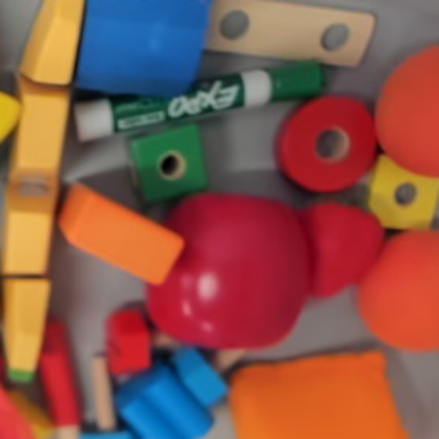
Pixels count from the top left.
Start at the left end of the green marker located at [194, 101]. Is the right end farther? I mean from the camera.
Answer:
Yes.
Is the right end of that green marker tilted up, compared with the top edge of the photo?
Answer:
Yes.
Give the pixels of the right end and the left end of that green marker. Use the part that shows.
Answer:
[323, 75] and [76, 126]
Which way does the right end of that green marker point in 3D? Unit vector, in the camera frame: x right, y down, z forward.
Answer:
[0.96, -0.17, 0.23]
